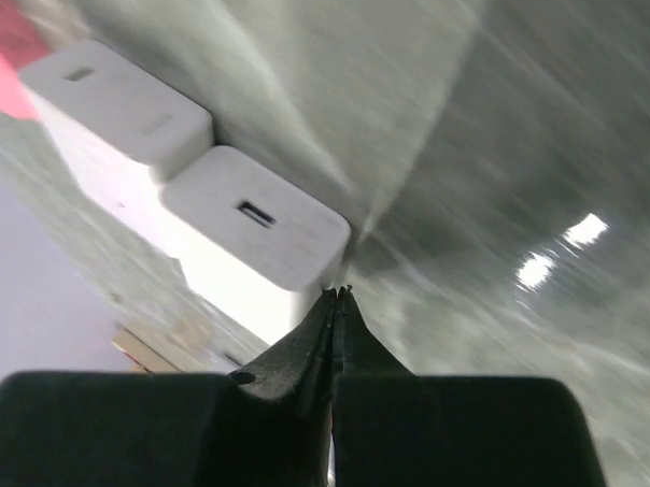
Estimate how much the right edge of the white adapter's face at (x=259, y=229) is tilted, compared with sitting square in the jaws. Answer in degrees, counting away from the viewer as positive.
11

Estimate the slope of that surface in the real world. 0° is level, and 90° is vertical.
90°.

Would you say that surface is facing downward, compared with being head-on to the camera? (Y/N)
N

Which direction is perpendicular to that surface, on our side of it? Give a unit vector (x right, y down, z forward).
(0.13, -0.51, -0.85)

